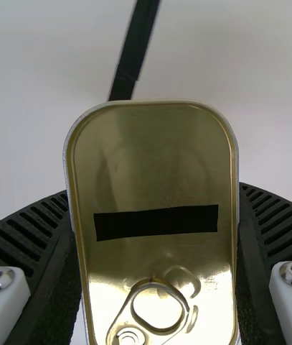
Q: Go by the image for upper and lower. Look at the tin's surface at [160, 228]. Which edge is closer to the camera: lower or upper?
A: Upper
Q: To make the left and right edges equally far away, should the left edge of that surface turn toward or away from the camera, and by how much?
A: Turn it toward the camera by 1°
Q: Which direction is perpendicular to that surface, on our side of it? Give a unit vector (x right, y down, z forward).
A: (-0.06, 0.09, -0.99)
